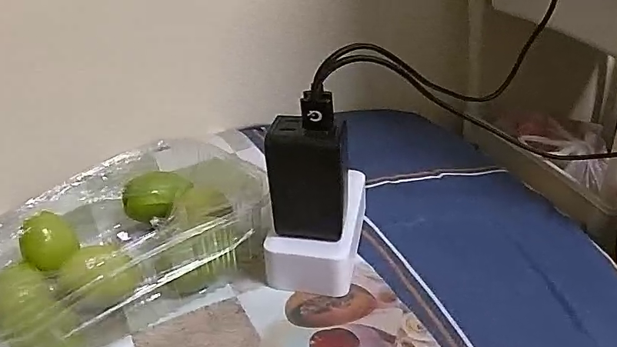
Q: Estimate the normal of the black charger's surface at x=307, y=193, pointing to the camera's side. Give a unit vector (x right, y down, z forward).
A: (-0.12, 0.46, -0.88)
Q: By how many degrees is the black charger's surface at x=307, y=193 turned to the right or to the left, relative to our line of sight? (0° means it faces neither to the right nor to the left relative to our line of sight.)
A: 8 deg left
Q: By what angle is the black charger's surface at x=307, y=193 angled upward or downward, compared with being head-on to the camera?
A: 30 deg down
